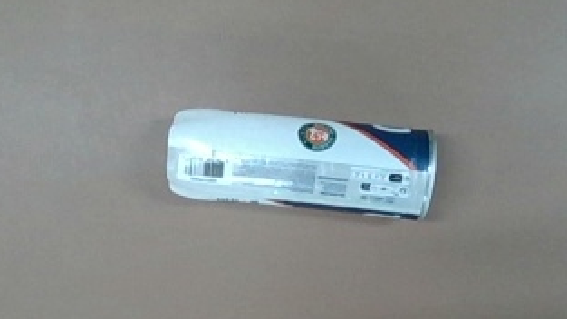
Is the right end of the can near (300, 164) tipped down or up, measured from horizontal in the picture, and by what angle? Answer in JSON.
{"direction": "down", "degrees": 6}
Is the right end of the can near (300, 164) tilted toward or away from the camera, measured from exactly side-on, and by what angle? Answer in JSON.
{"direction": "toward", "degrees": 1}
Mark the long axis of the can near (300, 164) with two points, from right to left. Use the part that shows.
(435, 179) and (167, 149)
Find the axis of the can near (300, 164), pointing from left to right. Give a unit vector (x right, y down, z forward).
x=0.99, y=0.11, z=-0.03
